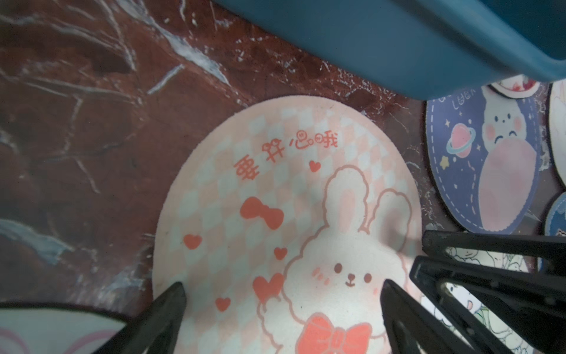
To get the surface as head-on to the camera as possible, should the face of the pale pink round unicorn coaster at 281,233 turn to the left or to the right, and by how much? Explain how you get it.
Normal (right, down, forward): [0.33, -0.02, -0.94]
Result: Turn it to the left by 20°.
